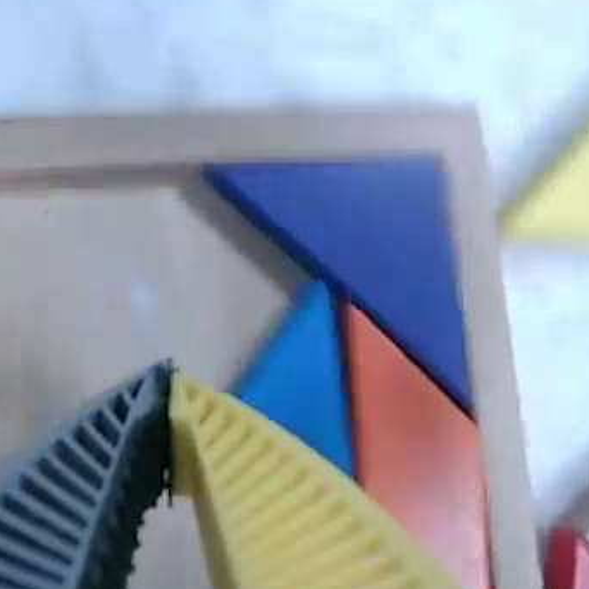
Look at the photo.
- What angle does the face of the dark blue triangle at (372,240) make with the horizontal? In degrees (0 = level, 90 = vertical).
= 3 deg
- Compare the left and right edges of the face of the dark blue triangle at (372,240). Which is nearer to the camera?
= The left edge
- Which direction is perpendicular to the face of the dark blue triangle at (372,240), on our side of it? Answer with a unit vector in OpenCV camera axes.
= [0.32, -0.03, -0.95]
